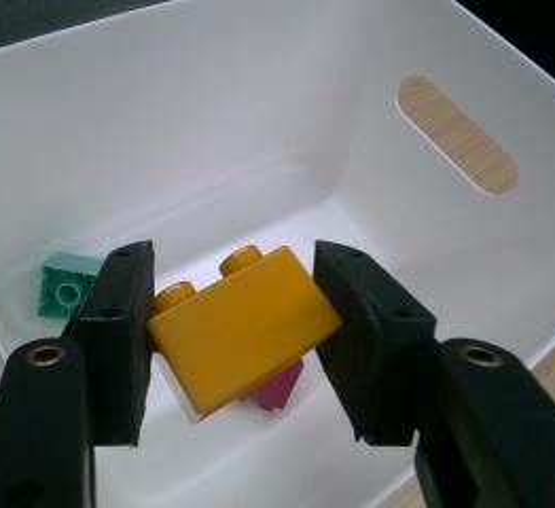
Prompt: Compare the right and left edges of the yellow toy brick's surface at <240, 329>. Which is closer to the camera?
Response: Left.

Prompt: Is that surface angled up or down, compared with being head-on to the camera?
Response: Up.

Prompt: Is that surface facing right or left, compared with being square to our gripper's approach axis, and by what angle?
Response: 4 degrees right.

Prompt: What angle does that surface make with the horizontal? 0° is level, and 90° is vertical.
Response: 6 degrees.

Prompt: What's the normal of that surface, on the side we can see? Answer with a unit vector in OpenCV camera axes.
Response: (0.23, -0.40, -0.89)

